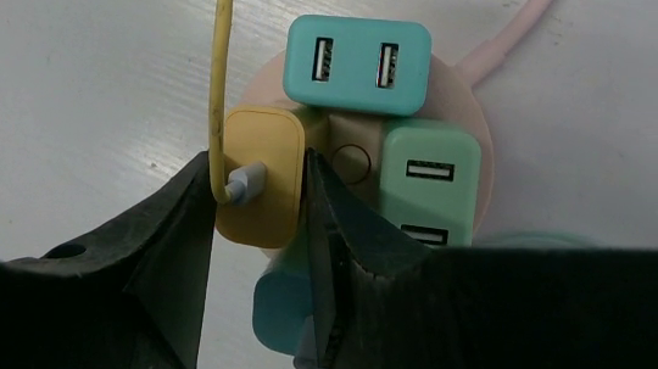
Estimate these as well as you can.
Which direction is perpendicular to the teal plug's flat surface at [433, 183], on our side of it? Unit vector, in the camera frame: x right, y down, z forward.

(-0.11, 0.15, -0.98)

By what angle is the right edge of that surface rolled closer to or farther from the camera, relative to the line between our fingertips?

11 degrees closer to the camera

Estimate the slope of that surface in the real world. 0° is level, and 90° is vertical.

3 degrees

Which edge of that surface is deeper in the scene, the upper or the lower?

the lower edge

